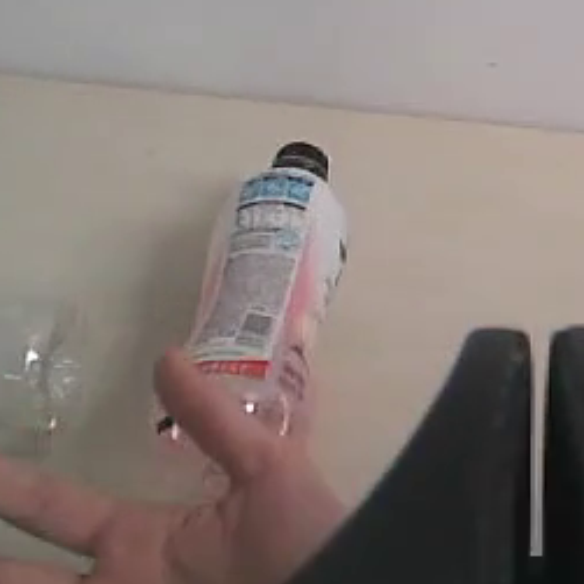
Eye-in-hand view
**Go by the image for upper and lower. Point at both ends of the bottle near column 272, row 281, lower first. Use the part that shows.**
column 239, row 427 and column 303, row 142

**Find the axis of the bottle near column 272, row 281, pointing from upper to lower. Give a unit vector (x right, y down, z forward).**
[-0.12, 0.70, -0.71]

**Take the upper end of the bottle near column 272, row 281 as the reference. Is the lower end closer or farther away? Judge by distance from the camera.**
Closer.

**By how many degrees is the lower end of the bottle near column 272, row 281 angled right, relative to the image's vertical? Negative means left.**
-13

